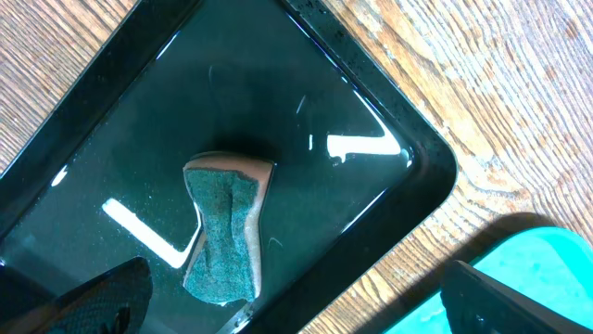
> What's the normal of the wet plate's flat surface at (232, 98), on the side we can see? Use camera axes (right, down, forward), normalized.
(0.07, 0.27, -0.96)
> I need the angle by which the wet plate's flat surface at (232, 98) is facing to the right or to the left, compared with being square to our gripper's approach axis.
4° right.
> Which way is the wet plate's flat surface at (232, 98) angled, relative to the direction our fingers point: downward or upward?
Up.
